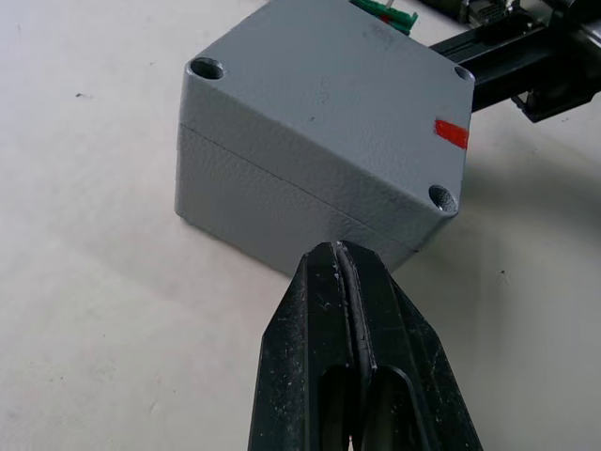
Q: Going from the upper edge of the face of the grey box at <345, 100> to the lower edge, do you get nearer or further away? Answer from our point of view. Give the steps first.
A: Normal (right, down, forward): x=0.32, y=-0.54, z=-0.78
Result: nearer
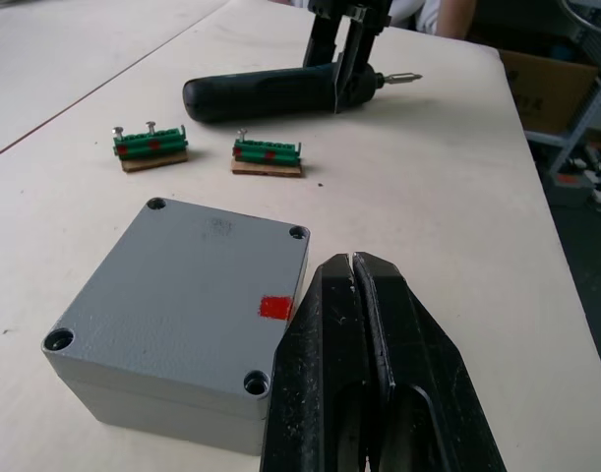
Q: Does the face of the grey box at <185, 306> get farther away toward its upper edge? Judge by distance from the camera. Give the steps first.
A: Normal (right, down, forward): x=0.10, y=-0.71, z=-0.70
Result: yes
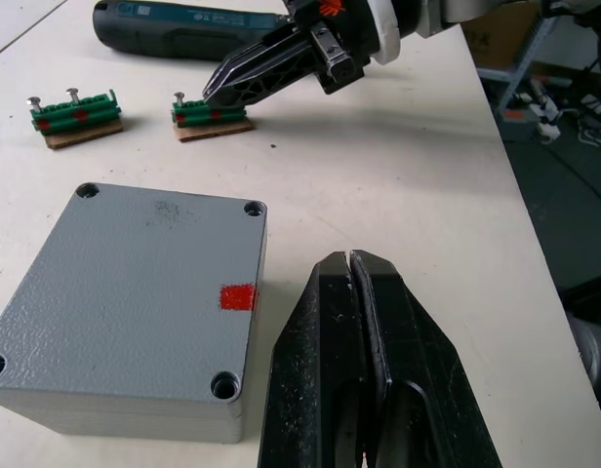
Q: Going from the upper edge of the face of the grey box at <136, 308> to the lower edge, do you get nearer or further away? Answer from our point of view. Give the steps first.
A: Normal (right, down, forward): x=0.11, y=-0.62, z=-0.78
Result: nearer
